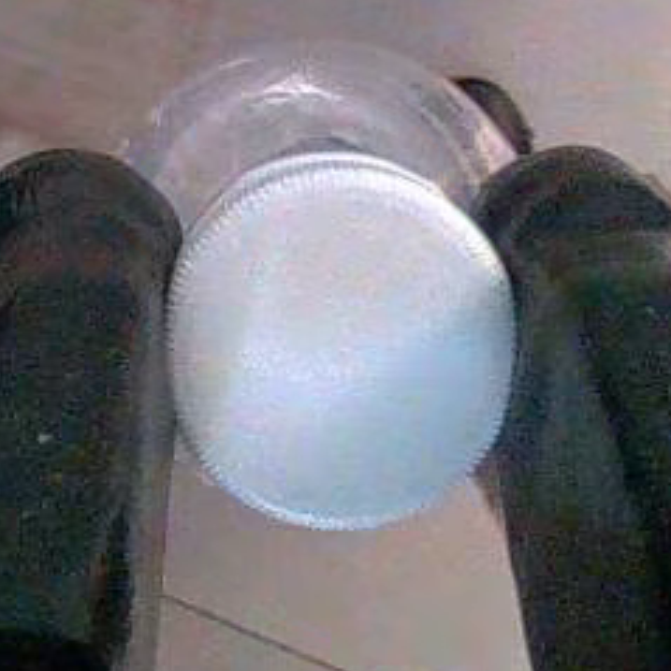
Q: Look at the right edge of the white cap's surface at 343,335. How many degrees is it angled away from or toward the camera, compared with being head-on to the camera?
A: Away by 4 degrees
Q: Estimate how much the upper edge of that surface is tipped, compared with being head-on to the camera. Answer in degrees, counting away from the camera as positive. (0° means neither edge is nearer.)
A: -13
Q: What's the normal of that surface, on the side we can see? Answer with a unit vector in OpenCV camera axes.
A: [0.05, 0.23, -0.97]
